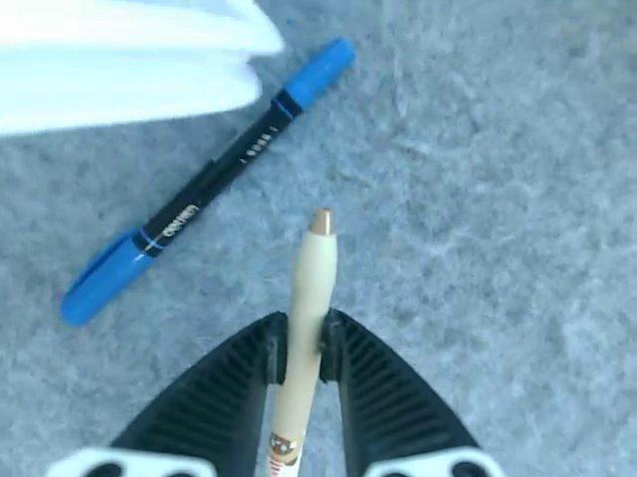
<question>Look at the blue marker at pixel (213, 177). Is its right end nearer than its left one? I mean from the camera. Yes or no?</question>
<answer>yes</answer>
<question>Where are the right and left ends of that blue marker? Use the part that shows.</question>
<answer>(351, 45) and (64, 320)</answer>
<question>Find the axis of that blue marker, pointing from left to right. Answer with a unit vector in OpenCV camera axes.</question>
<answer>(0.74, -0.66, -0.16)</answer>
